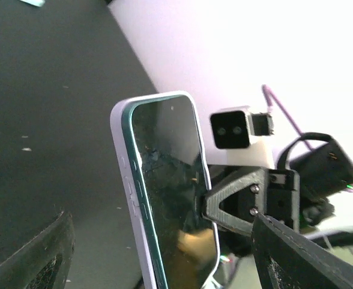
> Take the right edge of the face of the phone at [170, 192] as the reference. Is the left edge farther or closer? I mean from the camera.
closer
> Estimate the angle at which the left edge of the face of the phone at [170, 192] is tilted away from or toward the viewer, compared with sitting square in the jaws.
47 deg toward the viewer
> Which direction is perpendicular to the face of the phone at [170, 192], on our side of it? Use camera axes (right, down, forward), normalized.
x=0.76, y=-0.04, z=-0.65
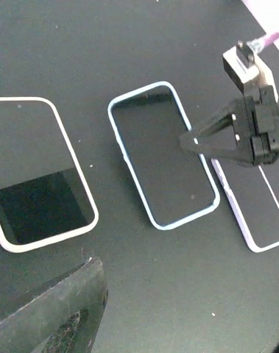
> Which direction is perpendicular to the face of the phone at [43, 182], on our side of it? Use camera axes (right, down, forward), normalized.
x=0.32, y=-0.47, z=-0.82
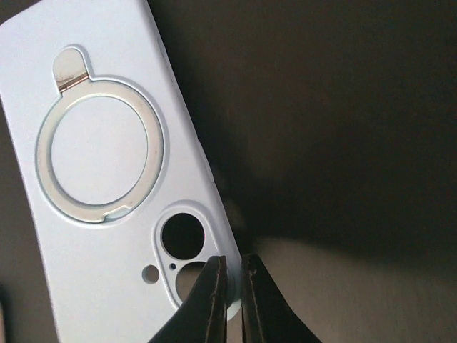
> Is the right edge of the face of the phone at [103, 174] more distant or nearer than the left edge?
nearer
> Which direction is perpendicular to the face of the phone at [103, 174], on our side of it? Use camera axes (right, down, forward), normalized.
x=-0.21, y=-0.01, z=-0.98
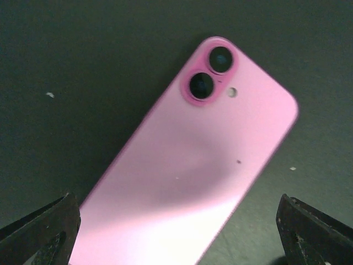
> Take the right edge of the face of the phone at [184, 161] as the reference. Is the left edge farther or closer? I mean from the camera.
closer
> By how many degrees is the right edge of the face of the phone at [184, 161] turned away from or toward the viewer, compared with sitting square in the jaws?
10 deg away from the viewer
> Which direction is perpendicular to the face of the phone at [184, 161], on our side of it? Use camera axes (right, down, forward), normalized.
x=0.16, y=0.05, z=-0.99
